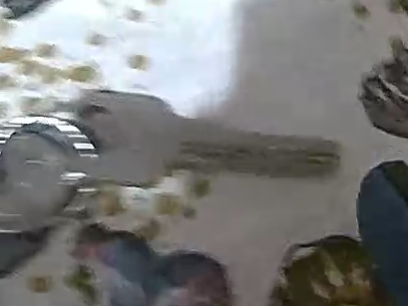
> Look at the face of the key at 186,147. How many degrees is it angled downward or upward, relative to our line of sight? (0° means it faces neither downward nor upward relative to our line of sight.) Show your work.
Normal (right, down, forward): (0.16, -0.30, -0.94)
Result: Up by 18°
